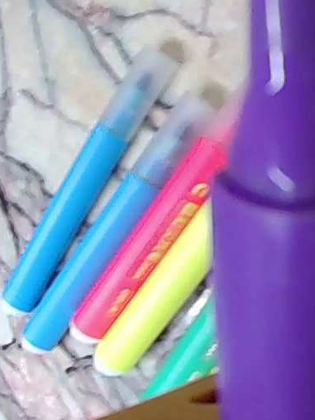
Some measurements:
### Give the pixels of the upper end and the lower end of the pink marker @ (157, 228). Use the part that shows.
(234, 113) and (82, 341)

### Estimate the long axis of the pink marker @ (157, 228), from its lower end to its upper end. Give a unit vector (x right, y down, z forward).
x=0.53, y=-0.79, z=-0.31

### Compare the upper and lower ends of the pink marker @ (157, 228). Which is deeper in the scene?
lower

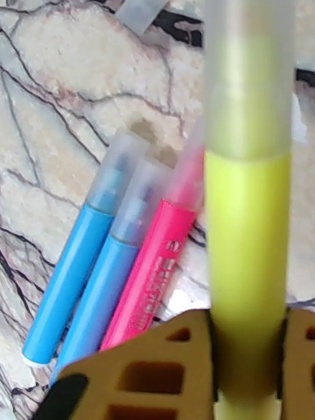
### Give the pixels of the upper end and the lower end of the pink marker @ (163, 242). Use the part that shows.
(210, 123) and (118, 357)

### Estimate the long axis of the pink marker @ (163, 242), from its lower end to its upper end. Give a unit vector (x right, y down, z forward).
x=0.36, y=-0.91, z=-0.21

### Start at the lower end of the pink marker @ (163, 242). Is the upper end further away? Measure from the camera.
no

